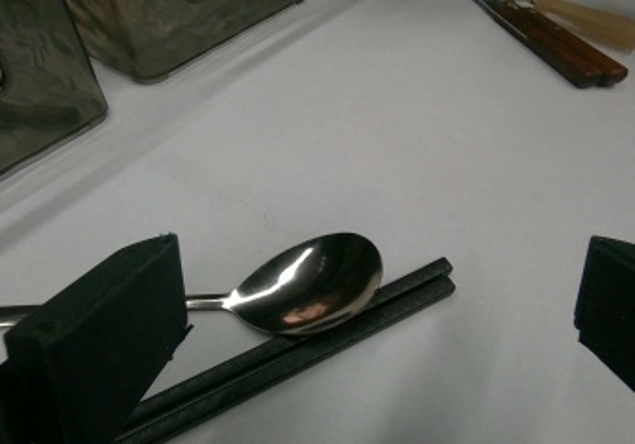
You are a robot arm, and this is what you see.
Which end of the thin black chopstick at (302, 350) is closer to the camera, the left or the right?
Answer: the left end
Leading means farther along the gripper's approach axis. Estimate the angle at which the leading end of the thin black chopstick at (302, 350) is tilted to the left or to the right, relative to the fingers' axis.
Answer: 63° to the right
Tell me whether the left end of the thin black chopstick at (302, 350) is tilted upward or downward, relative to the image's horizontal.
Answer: downward
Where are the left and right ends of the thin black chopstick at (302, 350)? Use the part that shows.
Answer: (117, 440) and (455, 274)
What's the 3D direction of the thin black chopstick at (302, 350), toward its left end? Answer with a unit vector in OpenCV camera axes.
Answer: x=-0.89, y=0.33, z=-0.30
